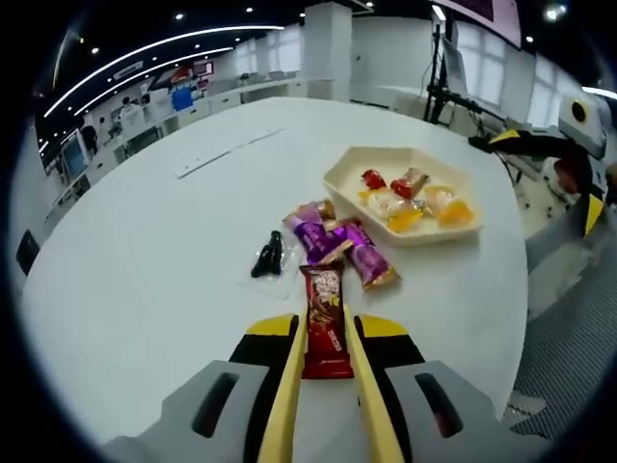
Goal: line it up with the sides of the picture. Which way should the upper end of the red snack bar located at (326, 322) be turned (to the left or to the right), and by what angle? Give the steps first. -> Ends: upper (325, 264); lower (326, 379)
Result: Turn it 1° to the right.
